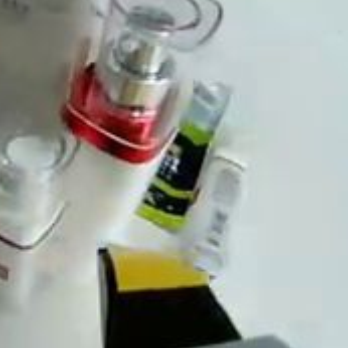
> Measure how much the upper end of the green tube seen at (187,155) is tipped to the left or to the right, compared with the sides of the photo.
23 deg right.
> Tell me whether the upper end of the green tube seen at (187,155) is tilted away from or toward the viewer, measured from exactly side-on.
Away.
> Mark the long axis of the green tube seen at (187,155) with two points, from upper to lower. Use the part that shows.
(215,84) and (155,225)
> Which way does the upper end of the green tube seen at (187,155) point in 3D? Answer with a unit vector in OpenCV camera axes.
(0.30, -0.69, 0.66)
